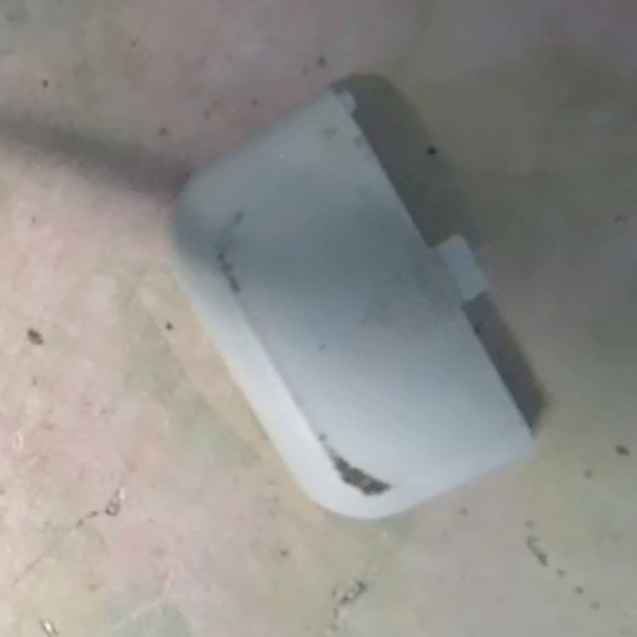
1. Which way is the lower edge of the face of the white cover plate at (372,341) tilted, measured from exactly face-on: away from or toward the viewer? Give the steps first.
Normal (right, down, forward): (0.13, 0.26, -0.96)
Result: away from the viewer
